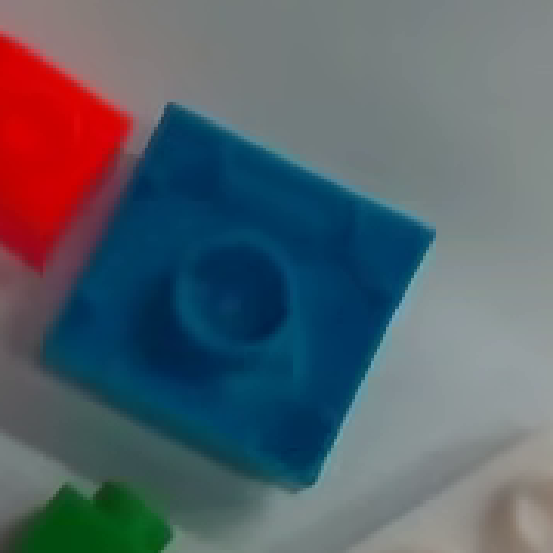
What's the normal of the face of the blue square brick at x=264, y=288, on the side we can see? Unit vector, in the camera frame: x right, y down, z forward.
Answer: (0.17, -0.24, -0.96)
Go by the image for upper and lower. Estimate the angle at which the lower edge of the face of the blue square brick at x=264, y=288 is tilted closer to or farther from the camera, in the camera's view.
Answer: Closer by 14°.
